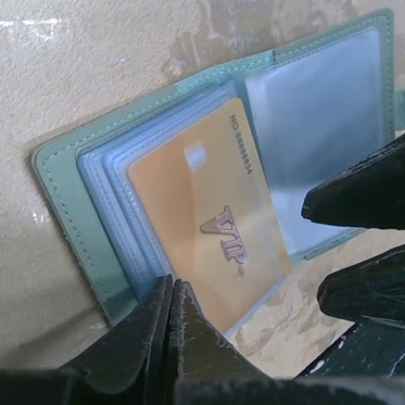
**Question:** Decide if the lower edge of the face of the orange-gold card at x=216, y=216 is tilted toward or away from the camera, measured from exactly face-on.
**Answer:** away

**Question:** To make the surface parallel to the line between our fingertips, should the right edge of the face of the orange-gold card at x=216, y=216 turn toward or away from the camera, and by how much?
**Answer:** turn it toward the camera by 37°

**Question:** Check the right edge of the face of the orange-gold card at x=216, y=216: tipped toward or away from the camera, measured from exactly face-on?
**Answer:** away

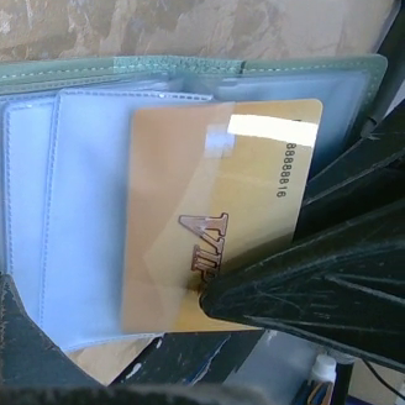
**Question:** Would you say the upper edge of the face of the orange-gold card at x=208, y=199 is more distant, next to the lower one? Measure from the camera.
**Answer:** no

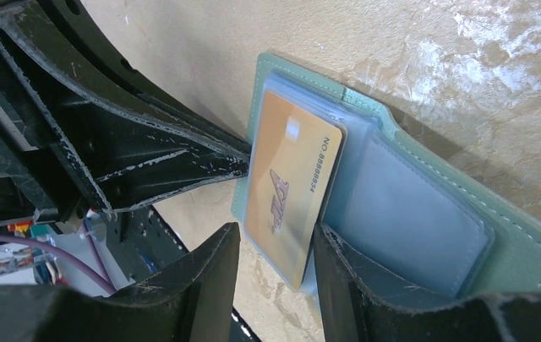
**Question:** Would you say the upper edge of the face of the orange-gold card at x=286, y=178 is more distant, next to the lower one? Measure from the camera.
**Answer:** no

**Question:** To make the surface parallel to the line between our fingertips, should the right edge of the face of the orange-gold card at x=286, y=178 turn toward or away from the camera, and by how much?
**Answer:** turn it away from the camera by 51°

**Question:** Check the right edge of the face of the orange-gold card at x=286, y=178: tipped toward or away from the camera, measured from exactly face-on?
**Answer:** toward

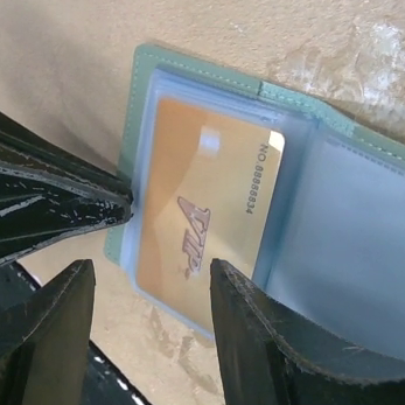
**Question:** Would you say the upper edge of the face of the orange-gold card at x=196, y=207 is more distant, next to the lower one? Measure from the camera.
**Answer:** no

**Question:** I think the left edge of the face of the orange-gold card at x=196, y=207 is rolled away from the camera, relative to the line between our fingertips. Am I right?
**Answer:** yes

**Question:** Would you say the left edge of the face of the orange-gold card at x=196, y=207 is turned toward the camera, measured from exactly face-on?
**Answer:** no

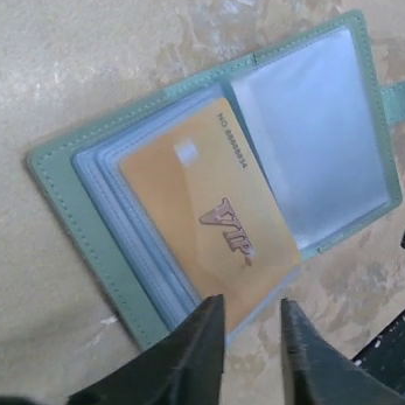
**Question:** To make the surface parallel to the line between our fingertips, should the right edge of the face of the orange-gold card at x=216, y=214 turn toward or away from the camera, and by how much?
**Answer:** turn it toward the camera by 40°

